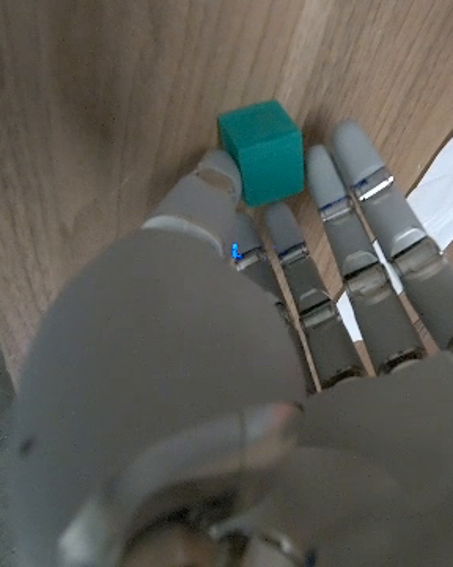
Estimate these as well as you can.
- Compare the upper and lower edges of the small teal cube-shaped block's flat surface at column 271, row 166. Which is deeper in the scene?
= lower
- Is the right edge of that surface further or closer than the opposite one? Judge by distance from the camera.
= further
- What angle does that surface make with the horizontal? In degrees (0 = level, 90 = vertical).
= 2°
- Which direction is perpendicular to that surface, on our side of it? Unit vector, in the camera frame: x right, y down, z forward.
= [0.25, 0.72, -0.65]
